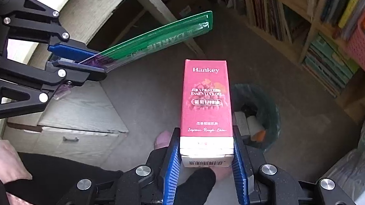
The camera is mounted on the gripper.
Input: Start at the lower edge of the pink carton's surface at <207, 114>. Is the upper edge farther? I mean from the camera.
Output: Yes.
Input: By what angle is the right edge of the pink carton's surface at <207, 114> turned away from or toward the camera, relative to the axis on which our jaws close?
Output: 1° away from the camera.
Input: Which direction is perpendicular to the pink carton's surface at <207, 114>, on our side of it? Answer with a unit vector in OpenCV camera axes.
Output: x=-0.08, y=-0.48, z=-0.88
